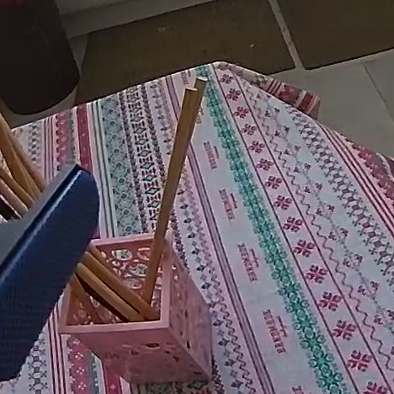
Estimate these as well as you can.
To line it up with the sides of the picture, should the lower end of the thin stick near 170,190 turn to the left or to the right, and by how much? turn it 13 deg right
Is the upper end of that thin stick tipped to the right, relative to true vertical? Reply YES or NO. YES
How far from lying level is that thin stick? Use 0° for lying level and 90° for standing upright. 52 deg
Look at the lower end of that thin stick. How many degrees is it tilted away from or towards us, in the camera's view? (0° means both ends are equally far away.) 25 deg away
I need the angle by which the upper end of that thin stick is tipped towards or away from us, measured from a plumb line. 14 deg away
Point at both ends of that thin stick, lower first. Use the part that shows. 145,304 and 198,76
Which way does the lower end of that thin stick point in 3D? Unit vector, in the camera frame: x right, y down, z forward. x=-0.23, y=0.89, z=0.40
